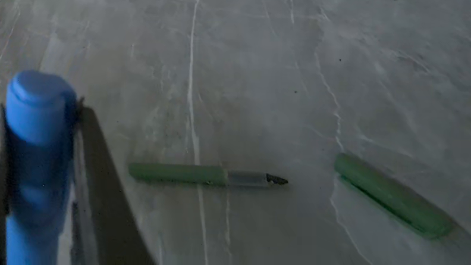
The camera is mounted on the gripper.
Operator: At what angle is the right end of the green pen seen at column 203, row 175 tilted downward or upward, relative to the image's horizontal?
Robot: downward by 4 degrees
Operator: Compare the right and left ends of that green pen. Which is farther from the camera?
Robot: the left end
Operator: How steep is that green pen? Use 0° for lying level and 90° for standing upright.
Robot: 2 degrees
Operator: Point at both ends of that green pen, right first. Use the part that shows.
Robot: column 287, row 182 and column 128, row 170
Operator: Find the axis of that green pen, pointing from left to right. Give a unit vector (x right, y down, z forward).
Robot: (0.99, -0.08, -0.14)
